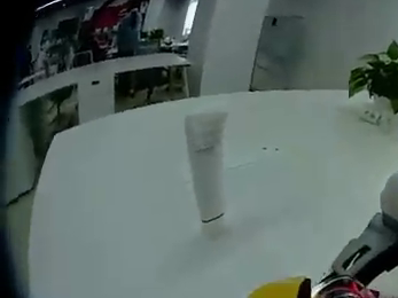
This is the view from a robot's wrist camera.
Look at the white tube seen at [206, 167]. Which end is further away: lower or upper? The lower end.
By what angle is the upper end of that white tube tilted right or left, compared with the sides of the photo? 5 deg left.
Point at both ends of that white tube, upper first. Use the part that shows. [204, 113] and [214, 221]
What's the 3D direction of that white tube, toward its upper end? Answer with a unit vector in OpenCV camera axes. [-0.08, -0.94, -0.33]
